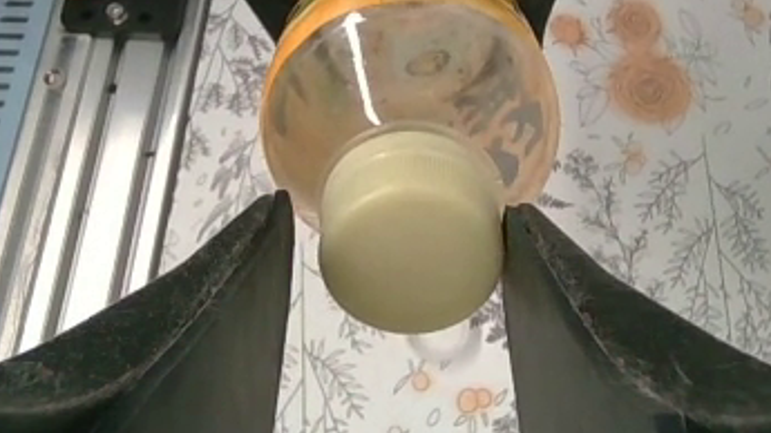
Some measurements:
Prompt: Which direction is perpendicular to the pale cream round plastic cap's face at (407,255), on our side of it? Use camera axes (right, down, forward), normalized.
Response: (0.00, 0.44, -0.90)

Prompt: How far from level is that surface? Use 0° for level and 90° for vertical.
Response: 45°.

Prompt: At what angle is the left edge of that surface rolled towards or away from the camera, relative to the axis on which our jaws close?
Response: Towards the camera by 2°.

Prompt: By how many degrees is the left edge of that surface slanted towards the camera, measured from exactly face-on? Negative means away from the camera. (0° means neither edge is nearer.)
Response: 2

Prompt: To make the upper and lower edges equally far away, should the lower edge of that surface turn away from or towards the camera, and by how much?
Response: Turn it towards the camera by 29°.

